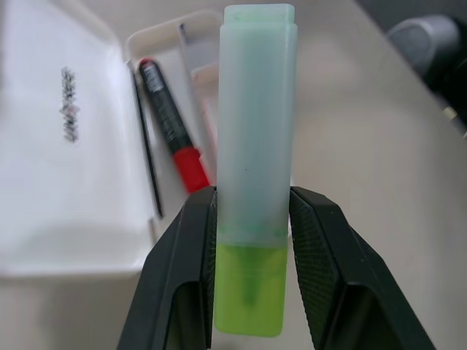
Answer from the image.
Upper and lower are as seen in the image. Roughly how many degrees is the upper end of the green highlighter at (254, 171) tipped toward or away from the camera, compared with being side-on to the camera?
0°
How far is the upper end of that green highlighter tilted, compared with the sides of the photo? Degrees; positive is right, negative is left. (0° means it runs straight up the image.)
0
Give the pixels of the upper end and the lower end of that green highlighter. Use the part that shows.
(254, 4) and (253, 335)
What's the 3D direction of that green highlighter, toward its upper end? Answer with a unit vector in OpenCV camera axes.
x=0.00, y=-1.00, z=-0.02
